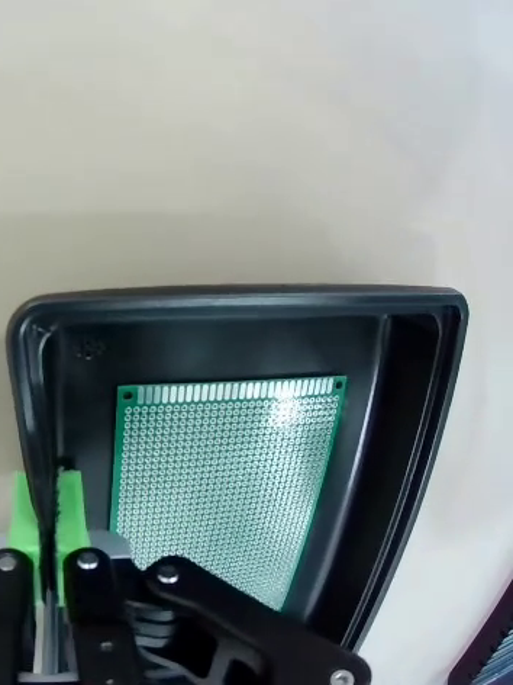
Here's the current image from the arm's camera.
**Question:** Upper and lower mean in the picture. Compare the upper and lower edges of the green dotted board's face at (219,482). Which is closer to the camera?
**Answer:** upper

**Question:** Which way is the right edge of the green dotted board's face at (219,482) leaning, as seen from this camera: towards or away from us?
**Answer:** away

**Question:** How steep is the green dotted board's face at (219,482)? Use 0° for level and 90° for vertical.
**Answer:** 1°

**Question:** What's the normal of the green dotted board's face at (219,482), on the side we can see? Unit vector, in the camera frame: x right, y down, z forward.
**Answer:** x=0.40, y=0.33, z=-0.86

